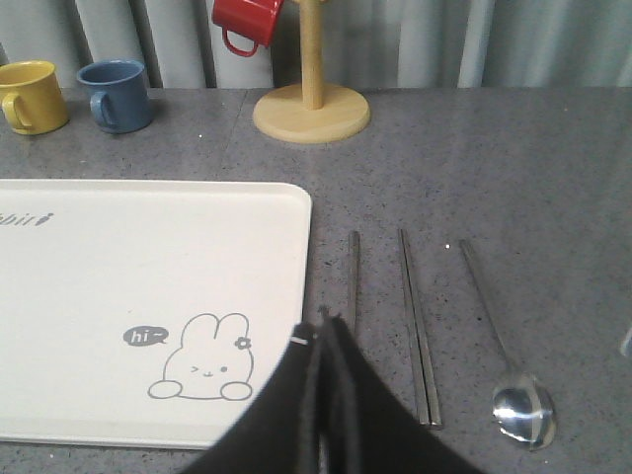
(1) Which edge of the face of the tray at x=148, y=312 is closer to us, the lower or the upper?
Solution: Lower.
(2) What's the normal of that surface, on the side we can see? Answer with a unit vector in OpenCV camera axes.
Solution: x=-0.01, y=-0.76, z=-0.65
